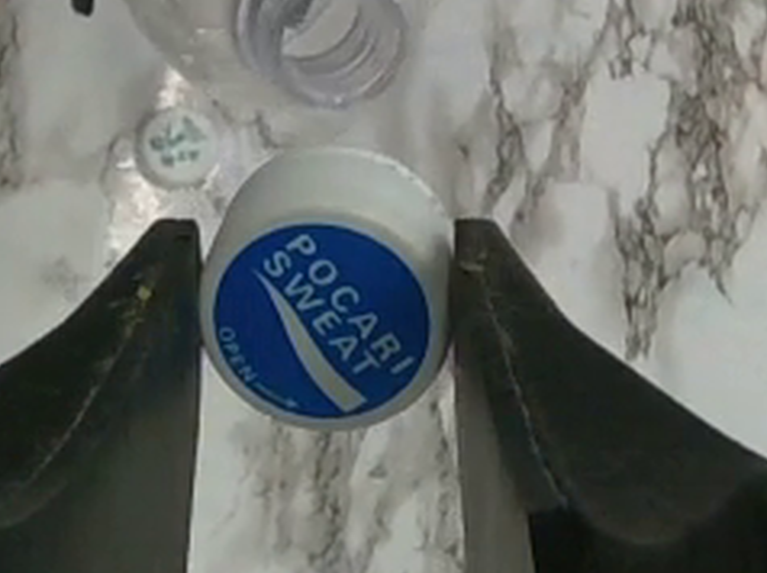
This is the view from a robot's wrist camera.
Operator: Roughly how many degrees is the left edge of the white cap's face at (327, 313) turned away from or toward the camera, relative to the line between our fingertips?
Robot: 4 degrees away from the camera.
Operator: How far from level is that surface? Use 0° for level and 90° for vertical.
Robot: 35 degrees.
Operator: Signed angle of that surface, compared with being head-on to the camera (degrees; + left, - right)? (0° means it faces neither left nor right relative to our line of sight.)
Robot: 6
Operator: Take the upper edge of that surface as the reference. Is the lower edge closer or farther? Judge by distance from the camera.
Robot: Farther.
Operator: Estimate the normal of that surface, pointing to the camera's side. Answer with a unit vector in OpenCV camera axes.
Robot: [-0.06, 0.41, -0.91]
